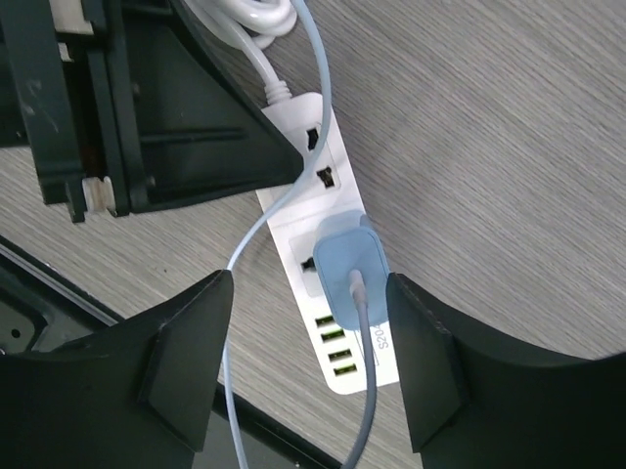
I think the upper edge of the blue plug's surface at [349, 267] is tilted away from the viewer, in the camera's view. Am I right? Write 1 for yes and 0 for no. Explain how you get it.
Normal (right, down, forward): x=-0.09, y=0.22, z=-0.97
Result: 0
